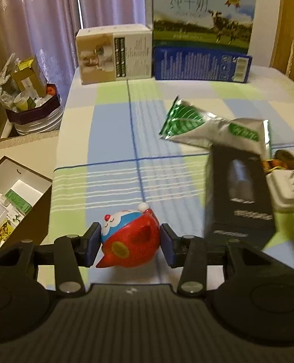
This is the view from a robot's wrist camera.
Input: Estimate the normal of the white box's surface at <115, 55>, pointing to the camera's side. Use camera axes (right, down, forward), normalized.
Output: [0.19, 0.76, -0.61]
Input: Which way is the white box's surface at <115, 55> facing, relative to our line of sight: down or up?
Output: Down
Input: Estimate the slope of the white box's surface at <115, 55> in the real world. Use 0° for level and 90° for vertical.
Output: 89°
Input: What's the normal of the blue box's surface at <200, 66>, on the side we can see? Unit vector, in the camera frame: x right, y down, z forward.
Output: [0.13, 0.76, -0.63]
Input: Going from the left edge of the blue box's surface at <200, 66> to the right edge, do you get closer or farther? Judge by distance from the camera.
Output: Farther
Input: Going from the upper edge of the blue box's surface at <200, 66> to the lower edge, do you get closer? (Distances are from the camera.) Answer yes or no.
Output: No
